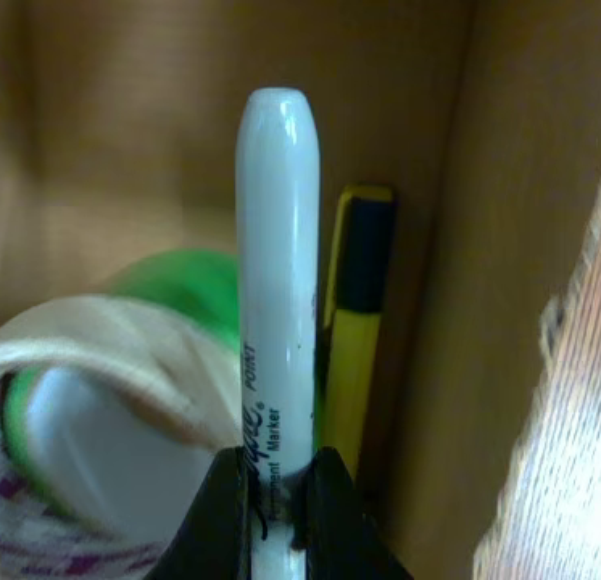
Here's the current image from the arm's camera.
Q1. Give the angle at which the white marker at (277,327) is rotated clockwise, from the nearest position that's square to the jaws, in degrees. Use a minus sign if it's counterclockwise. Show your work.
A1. Ends: upper (280,89); lower (274,579)
Axis, lower to upper (right, down, forward): (0.02, -0.95, -0.31)
Fingers: (-0.02, -0.44, 0.90)
Result: 0

